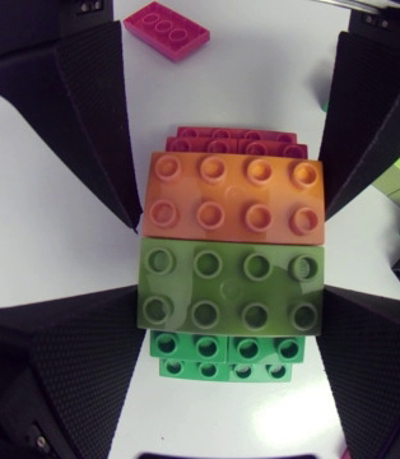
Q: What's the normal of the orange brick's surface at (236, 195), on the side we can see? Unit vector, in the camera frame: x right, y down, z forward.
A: [-0.07, -0.19, -0.98]
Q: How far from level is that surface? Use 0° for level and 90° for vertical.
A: 2 degrees.
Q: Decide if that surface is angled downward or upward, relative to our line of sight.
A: Up.
